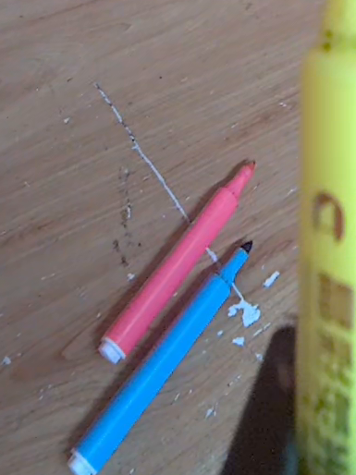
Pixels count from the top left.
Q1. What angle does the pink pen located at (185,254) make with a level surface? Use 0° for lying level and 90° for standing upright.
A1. 1 degree

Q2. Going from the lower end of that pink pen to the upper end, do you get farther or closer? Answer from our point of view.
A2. Farther

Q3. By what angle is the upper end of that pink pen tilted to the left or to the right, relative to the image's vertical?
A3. Right by 37 degrees

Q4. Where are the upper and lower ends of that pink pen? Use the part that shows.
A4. (254,162) and (106,359)

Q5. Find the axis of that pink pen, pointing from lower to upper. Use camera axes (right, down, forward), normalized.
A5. [0.62, -0.74, 0.26]

